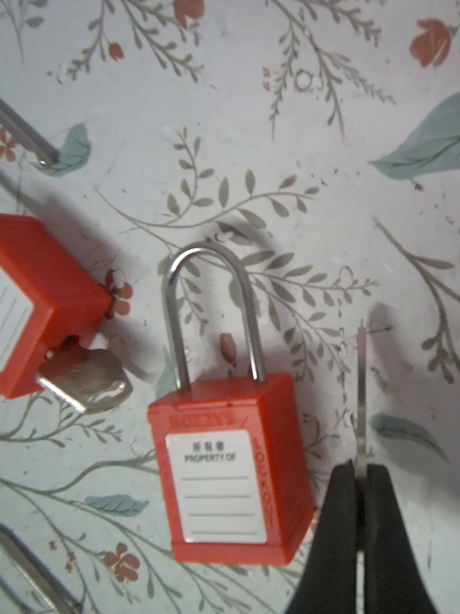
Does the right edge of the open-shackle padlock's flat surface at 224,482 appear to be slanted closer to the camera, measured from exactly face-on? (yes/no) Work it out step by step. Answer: Normal (right, down, forward): [-0.54, 0.16, -0.83]
Result: yes
